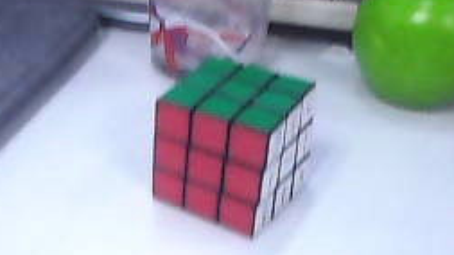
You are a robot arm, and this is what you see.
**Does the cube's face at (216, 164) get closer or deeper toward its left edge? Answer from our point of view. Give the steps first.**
Normal (right, down, forward): x=-0.47, y=0.39, z=-0.79
Result: Deeper

